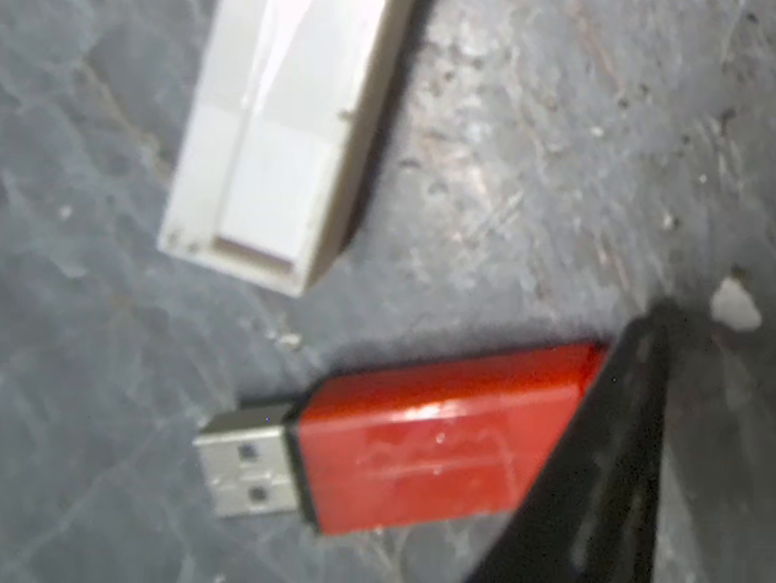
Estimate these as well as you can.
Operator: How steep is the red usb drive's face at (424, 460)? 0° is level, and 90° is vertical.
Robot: 2°
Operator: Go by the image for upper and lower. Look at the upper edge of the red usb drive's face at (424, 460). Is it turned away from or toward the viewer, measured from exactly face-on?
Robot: toward the viewer
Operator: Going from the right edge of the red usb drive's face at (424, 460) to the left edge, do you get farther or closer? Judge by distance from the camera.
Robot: farther
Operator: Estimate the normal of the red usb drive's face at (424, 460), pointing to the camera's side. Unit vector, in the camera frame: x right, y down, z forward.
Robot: [-0.42, 0.53, -0.74]
